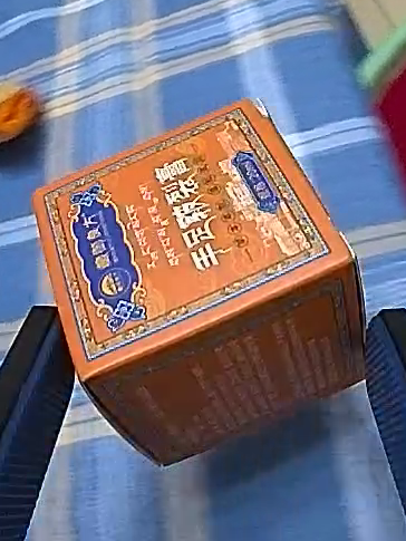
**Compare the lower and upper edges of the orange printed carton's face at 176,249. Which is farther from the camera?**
the upper edge

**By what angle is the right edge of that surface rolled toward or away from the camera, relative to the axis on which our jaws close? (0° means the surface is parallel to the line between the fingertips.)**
toward the camera by 14 deg

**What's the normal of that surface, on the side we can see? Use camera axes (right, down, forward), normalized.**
[-0.26, -0.49, -0.83]

